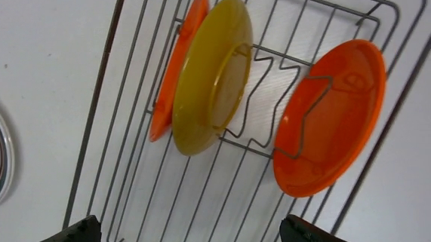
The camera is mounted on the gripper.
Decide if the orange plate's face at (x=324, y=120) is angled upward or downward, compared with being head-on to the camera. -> Up.
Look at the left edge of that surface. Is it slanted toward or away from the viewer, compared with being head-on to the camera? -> Away.
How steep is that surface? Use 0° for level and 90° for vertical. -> 71 deg.
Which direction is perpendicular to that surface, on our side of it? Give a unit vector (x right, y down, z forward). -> [-0.91, -0.34, -0.24]
